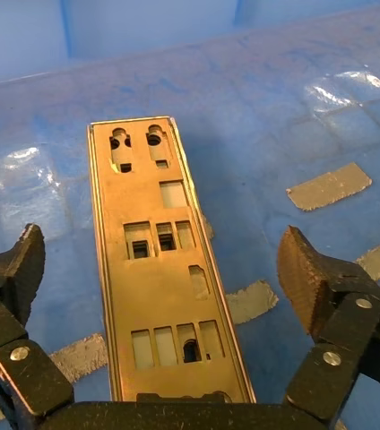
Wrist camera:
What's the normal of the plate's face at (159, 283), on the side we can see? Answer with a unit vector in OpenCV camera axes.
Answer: (0.07, -0.57, -0.82)
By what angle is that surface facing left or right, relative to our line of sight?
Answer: 1 degree right.
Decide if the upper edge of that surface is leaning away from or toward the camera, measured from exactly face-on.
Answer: Away.
